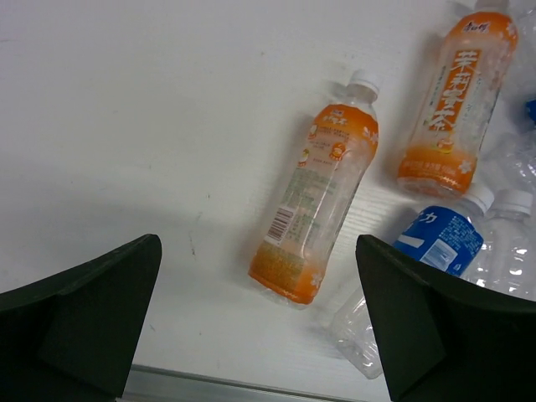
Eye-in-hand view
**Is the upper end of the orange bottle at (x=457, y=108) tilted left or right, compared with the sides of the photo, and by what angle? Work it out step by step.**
Ends: upper (x=495, y=0); lower (x=427, y=195)
Result: right by 19 degrees

